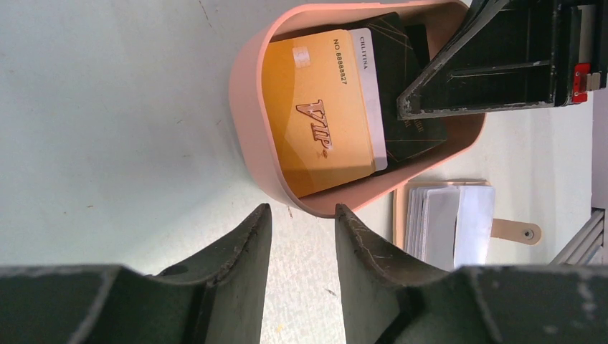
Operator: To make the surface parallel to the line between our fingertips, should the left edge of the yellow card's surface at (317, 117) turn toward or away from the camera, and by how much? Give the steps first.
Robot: Normal (right, down, forward): (0.44, 0.11, -0.89)
Line between the fingertips: (1.00, -0.01, -0.01)
Result: Turn it 27° away from the camera
